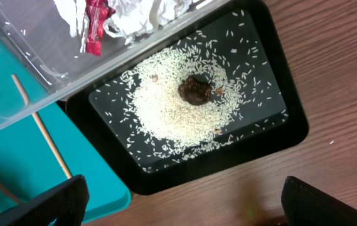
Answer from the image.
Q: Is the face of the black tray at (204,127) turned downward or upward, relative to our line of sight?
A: Down
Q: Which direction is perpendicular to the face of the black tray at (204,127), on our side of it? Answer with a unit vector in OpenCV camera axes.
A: x=-0.12, y=0.44, z=-0.89
